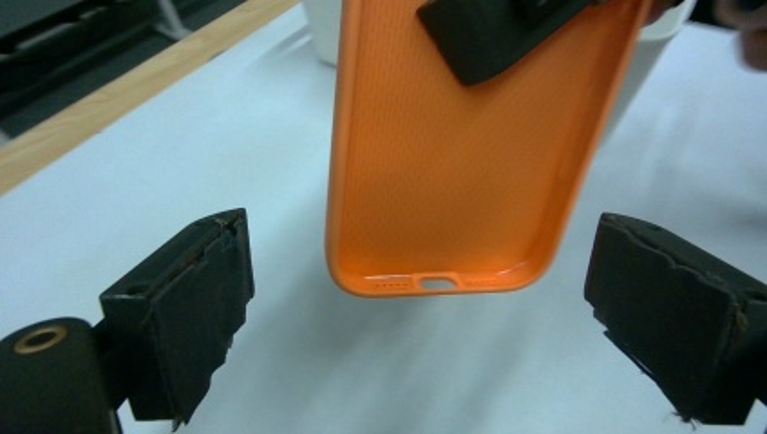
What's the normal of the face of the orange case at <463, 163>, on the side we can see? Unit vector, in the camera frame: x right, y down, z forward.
(0.20, 0.51, -0.84)
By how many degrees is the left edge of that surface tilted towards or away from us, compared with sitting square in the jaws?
Towards us by 11°
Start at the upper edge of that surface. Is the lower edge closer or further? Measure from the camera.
Further
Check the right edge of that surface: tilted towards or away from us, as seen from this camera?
Away from us
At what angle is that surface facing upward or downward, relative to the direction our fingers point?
Downward by 14°
